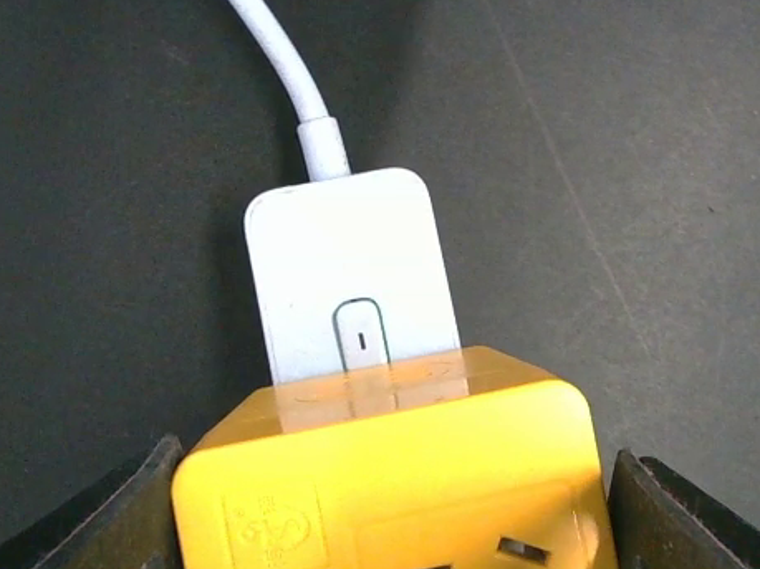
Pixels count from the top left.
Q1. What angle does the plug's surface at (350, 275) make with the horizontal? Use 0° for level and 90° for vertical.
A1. 0°

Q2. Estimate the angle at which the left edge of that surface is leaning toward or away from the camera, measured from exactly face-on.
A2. 0°

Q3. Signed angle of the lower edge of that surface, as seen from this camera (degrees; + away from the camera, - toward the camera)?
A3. -4

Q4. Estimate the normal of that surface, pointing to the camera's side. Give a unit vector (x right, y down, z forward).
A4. (0.04, -0.05, -1.00)

